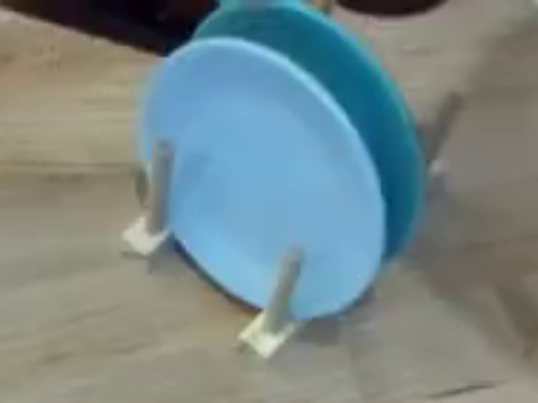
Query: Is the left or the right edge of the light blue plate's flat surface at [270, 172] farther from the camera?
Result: the left edge
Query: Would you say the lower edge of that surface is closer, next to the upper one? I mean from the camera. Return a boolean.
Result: false
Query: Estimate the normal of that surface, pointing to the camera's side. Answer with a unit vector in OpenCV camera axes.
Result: (-0.58, 0.48, -0.66)
